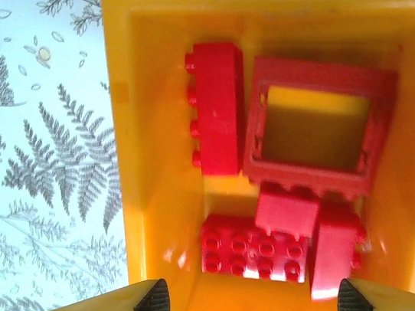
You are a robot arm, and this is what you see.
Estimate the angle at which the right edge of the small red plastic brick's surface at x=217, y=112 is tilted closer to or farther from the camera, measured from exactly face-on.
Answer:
Closer to the camera by 14 deg.
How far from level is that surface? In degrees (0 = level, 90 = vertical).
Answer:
2 deg.
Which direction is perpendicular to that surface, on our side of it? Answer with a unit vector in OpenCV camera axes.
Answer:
x=-0.27, y=0.23, z=-0.94
